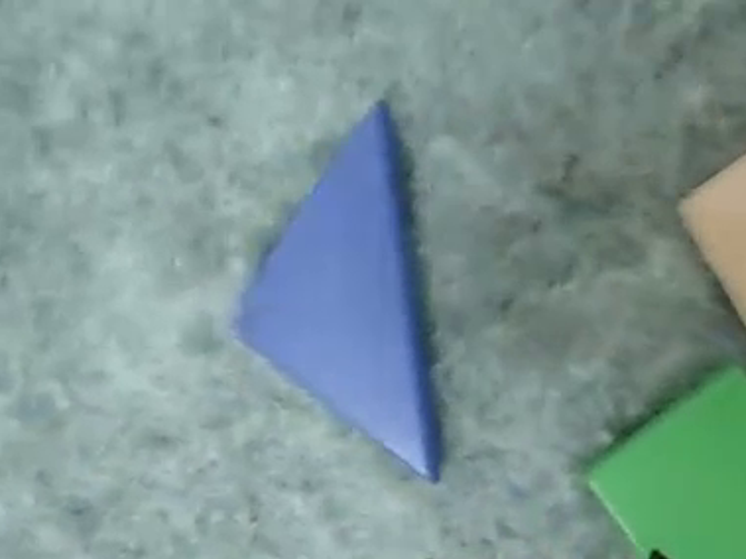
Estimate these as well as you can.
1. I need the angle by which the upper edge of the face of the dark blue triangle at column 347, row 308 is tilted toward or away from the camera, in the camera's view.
Toward by 3 degrees
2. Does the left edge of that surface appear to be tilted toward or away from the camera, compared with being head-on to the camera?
Away
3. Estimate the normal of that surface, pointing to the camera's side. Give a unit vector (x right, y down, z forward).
[-0.16, 0.02, -0.99]
